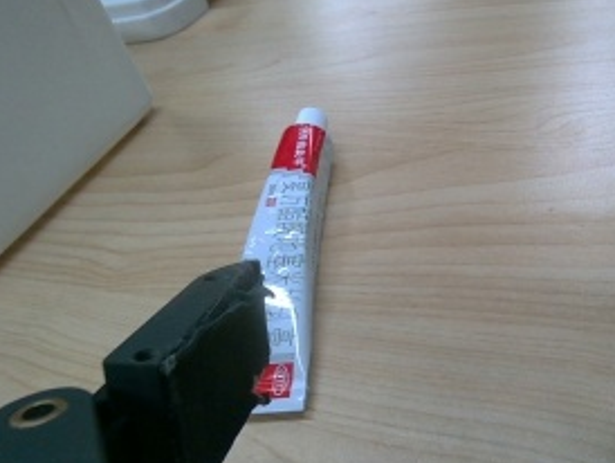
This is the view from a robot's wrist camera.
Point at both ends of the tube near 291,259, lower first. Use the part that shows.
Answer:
281,414 and 303,107
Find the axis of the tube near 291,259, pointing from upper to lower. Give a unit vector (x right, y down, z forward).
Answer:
[-0.04, 0.75, -0.66]
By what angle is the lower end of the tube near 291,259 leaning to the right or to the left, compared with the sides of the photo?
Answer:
4° to the left.
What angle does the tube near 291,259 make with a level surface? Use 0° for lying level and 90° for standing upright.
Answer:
6°.
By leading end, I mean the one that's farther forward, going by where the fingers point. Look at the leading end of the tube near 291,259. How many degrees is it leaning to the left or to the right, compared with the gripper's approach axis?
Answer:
7° to the left.
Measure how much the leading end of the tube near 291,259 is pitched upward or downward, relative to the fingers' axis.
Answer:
34° upward.
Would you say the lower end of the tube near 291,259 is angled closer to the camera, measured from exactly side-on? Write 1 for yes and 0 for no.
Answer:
1
